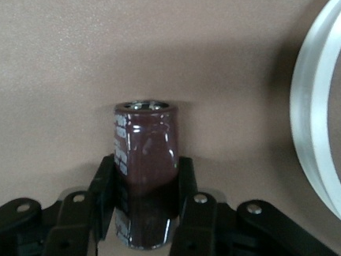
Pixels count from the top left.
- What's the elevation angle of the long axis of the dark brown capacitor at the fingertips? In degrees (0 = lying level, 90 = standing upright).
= 1 degree
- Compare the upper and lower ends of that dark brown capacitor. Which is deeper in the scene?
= lower
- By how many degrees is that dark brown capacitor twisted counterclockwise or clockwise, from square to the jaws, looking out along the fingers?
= CW by 4 degrees
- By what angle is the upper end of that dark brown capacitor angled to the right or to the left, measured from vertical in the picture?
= right by 2 degrees
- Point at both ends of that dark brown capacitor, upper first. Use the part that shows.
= (x=149, y=100) and (x=143, y=248)
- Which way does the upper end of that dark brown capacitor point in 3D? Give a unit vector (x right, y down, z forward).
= x=0.05, y=-0.97, z=-0.22
